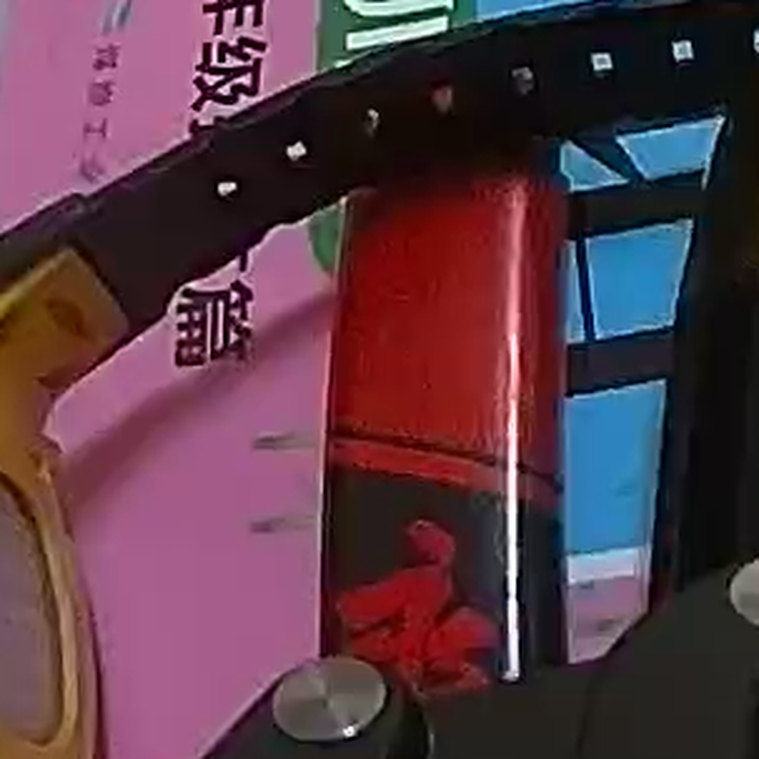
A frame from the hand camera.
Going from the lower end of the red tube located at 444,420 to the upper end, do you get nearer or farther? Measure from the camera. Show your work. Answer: Ends: upper 453,146; lower 452,693
Axis, lower to upper (right, down, forward): (0.06, -0.93, 0.35)
Result: Farther.
